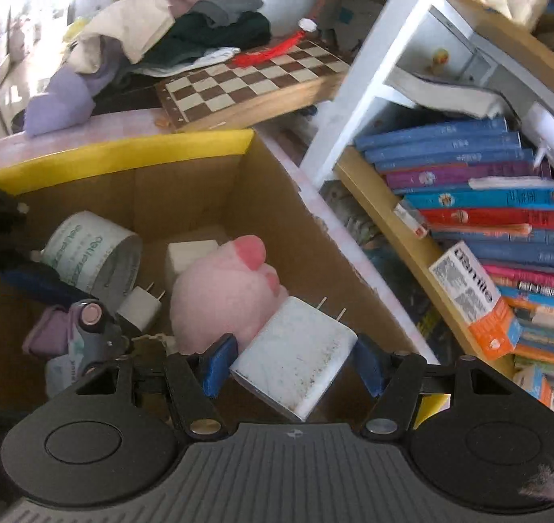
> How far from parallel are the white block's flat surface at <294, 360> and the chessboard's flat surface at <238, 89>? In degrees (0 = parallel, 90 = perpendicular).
15°.
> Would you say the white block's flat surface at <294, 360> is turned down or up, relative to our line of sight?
Up.
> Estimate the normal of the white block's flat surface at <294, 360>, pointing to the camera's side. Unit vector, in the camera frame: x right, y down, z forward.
[-0.02, -0.63, -0.78]
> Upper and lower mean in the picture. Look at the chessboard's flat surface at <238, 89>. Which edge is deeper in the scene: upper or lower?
The upper edge.
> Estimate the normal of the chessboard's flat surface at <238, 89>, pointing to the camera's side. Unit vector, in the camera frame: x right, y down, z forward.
[-0.05, -0.40, -0.91]
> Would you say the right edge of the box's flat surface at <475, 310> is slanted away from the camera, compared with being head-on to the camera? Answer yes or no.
No.
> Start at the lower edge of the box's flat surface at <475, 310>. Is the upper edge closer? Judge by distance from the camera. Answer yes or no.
Yes.
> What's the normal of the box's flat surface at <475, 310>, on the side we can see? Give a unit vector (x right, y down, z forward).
[-0.74, 0.19, -0.64]
